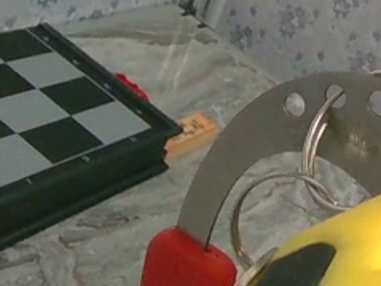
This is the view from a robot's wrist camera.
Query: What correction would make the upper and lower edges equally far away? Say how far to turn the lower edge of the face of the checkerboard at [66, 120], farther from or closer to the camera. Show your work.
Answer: Normal (right, down, forward): (0.24, -0.76, -0.61)
Result: turn it farther from the camera by 52°
